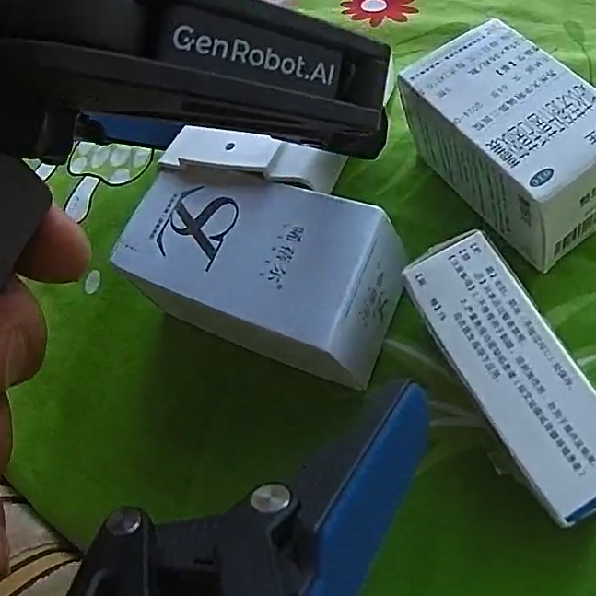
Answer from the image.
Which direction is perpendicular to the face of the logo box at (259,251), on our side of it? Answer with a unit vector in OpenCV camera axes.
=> [-0.35, -0.40, -0.85]
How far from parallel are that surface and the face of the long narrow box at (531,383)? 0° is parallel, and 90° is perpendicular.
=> 1 deg
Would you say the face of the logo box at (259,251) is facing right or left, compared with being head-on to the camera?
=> Left
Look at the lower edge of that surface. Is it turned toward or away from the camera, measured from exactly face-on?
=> Toward
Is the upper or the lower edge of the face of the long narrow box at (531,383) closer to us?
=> Lower
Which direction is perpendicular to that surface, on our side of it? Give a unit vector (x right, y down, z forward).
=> [-0.37, -0.39, -0.84]
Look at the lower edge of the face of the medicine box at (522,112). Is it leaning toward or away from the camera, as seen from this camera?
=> Toward
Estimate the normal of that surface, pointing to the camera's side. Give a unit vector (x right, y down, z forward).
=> [-0.38, -0.41, -0.83]
